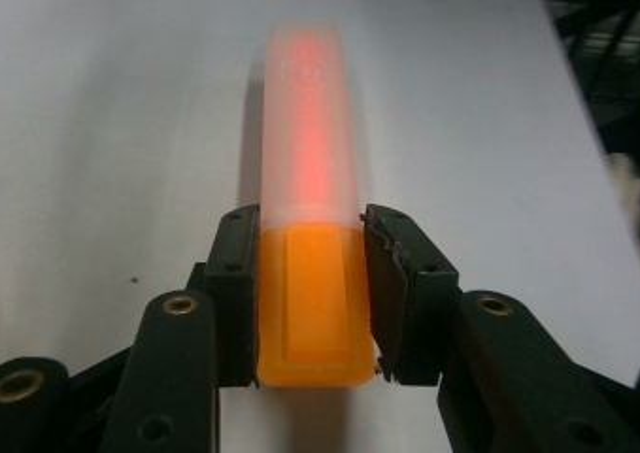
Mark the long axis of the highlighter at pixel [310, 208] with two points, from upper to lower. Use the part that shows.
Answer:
[306, 23] and [312, 386]
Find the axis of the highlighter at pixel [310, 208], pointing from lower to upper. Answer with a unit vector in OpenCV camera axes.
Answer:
[-0.03, -0.87, 0.50]
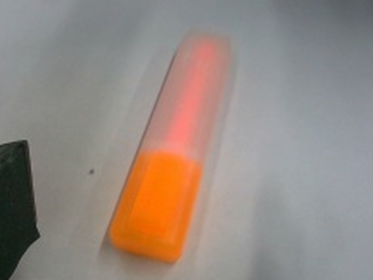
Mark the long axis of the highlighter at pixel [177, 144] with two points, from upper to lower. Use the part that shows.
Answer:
[212, 34] and [142, 256]
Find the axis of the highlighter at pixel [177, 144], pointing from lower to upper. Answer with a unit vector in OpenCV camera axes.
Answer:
[0.23, -0.76, 0.61]
